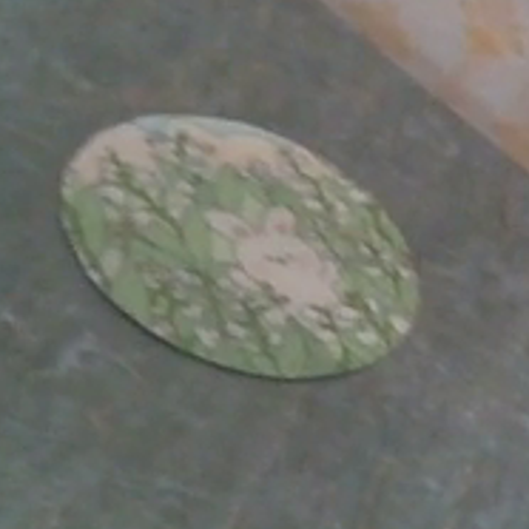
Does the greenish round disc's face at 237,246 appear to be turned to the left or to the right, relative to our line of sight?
to the right
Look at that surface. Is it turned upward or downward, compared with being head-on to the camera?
upward
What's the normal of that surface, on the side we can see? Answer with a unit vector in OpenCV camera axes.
(0.35, -0.68, -0.65)
